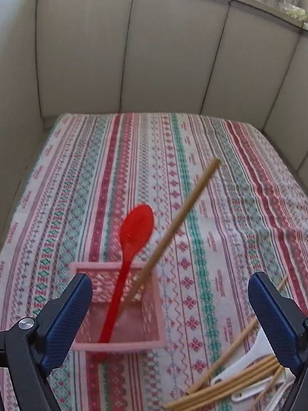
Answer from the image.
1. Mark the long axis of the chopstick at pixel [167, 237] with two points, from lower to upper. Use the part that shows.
[117, 315] and [217, 158]
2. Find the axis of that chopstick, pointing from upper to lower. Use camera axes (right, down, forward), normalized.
x=-0.51, y=0.84, z=0.19
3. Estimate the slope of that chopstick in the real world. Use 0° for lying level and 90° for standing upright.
49°
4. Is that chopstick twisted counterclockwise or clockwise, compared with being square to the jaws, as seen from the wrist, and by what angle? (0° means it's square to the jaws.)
31° clockwise
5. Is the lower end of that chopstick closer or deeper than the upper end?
Deeper
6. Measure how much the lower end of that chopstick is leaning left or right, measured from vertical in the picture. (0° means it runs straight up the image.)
33° left
